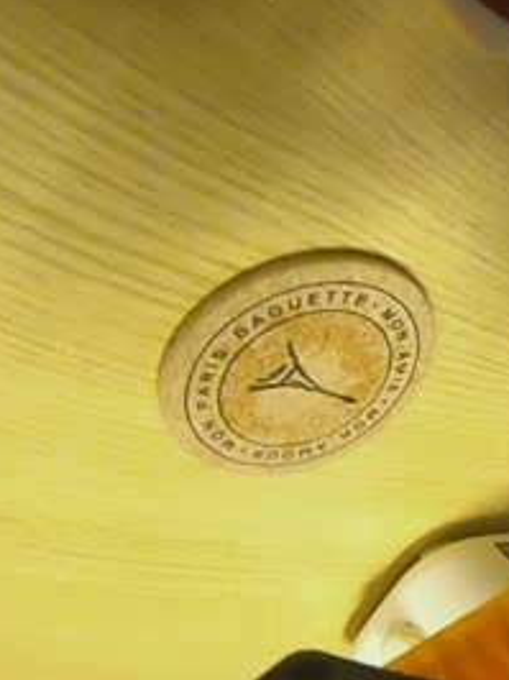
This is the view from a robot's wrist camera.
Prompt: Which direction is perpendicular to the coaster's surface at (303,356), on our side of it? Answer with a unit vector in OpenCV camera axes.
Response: (0.43, 0.55, -0.72)

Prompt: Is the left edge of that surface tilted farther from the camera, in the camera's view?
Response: no

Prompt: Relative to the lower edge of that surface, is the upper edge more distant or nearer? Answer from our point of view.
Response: nearer

